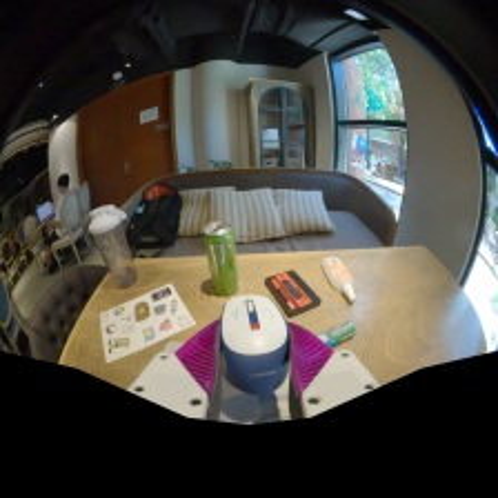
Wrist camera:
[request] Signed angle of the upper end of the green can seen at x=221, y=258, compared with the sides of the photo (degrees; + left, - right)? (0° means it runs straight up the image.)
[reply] 8
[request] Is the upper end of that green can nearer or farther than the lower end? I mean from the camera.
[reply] nearer
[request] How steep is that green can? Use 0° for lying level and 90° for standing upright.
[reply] 88 degrees
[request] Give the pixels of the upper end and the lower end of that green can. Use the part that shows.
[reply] x=217, y=222 and x=227, y=295
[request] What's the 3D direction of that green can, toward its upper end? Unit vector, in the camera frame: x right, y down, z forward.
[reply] (-0.05, -0.87, -0.49)
